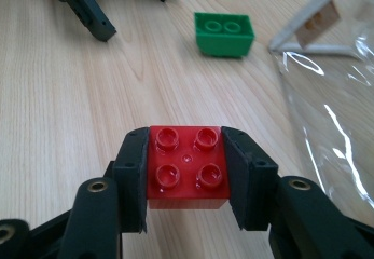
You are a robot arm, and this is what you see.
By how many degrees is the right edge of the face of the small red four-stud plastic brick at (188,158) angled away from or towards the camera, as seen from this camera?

away from the camera by 8°

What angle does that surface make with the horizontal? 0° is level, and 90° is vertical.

3°

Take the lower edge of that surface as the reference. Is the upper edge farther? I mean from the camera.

yep

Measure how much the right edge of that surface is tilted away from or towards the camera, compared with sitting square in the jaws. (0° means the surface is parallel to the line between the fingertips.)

away from the camera by 2°

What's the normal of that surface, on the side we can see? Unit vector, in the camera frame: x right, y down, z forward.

(0.12, -0.48, -0.87)

